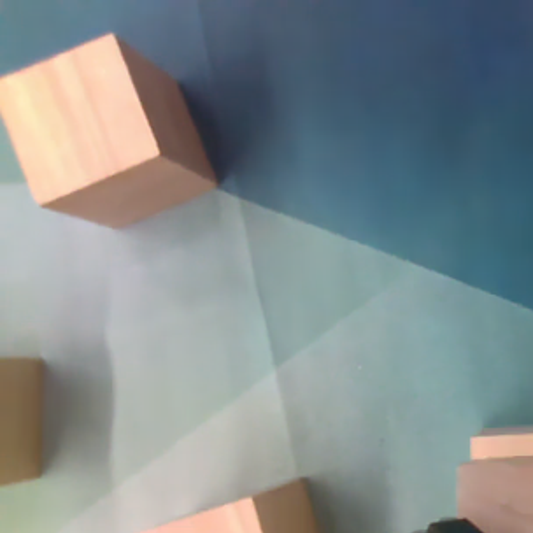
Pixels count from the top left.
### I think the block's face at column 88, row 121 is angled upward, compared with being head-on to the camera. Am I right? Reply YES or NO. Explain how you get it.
Normal (right, down, forward): x=-0.34, y=-0.12, z=-0.93
Result: YES

